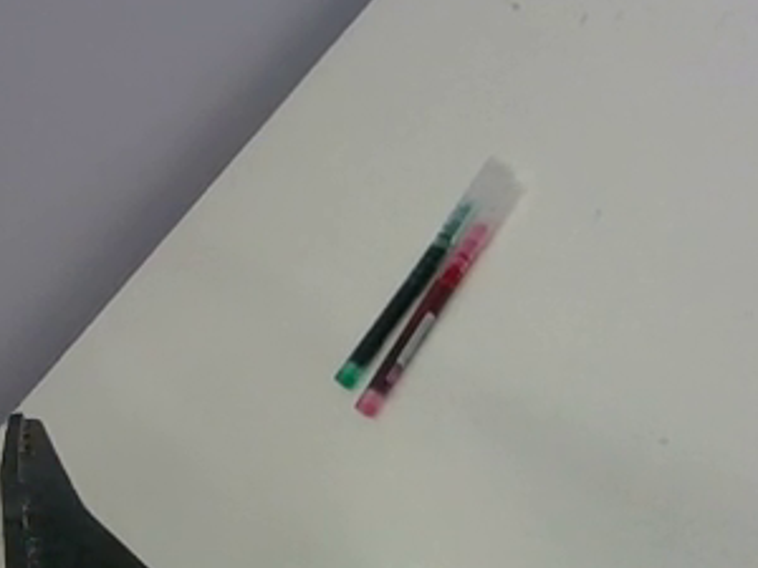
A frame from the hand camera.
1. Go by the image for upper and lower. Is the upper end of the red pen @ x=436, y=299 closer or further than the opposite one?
Further.
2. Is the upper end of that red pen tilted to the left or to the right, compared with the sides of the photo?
To the right.
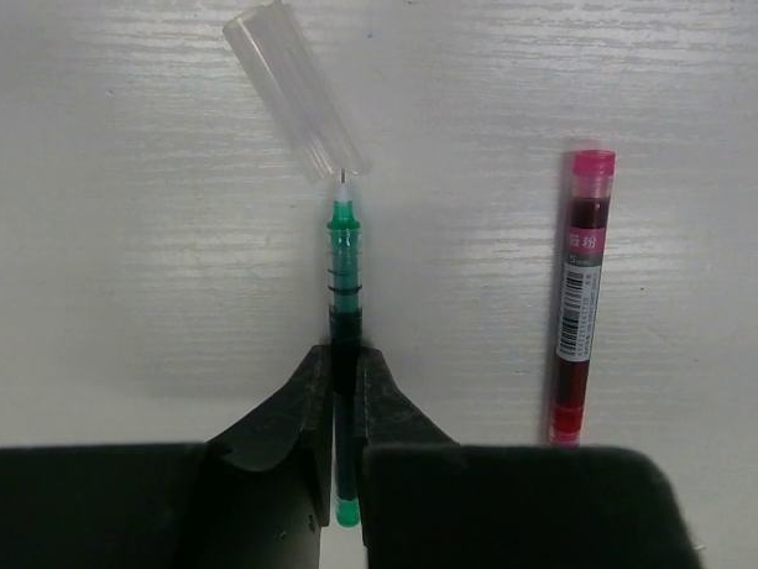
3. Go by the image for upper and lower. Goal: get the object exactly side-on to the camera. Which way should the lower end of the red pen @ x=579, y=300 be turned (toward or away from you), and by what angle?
Turn it toward me by 26°.
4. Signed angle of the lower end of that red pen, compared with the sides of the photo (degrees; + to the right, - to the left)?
-6
